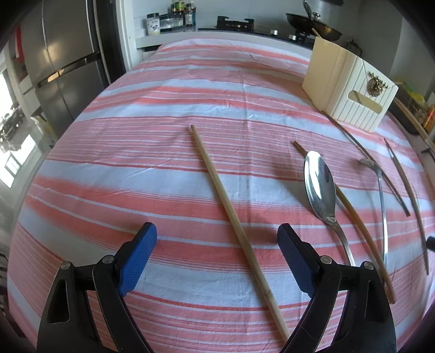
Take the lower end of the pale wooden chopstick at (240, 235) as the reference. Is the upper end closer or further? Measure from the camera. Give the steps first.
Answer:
Ends: upper (191, 125); lower (288, 341)
Axis, lower to upper (right, down, forward): [-0.35, -0.77, 0.53]
Result: Further.
